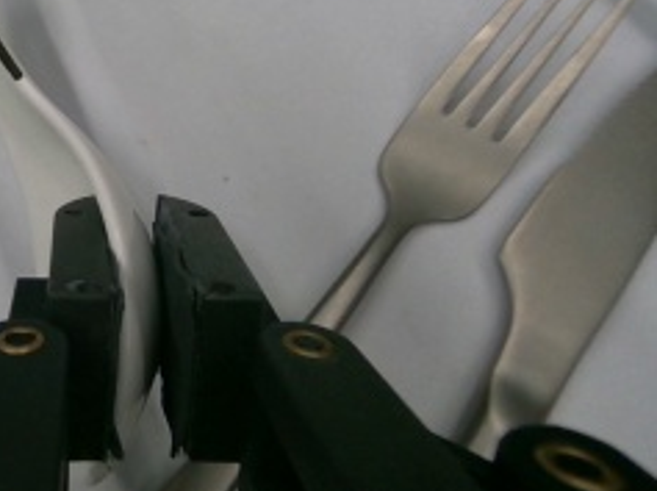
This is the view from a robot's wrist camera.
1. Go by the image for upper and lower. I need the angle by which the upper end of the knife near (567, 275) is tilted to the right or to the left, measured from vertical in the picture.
right by 22 degrees
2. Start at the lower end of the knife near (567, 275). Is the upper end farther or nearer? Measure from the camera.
farther
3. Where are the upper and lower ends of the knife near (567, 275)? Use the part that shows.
(650, 75) and (494, 459)
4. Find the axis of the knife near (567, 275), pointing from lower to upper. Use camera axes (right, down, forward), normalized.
[0.41, -0.82, 0.39]
